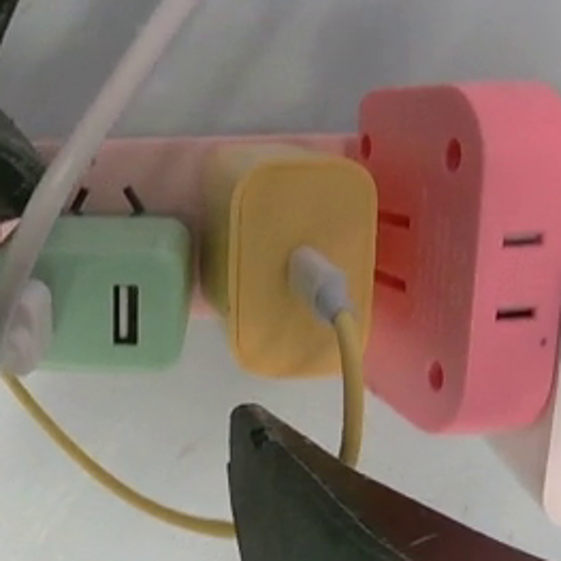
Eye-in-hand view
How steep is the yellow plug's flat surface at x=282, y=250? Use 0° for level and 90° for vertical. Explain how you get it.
Normal (right, down, forward): x=0.19, y=0.14, z=-0.97
Up: x=0.09, y=0.13, z=-0.99
Result: 6 degrees
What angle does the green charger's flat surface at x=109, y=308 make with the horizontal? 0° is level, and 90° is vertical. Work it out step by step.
Normal (right, down, forward): x=0.13, y=0.16, z=-0.98
Up: x=0.09, y=0.13, z=-0.99
Result: 3 degrees
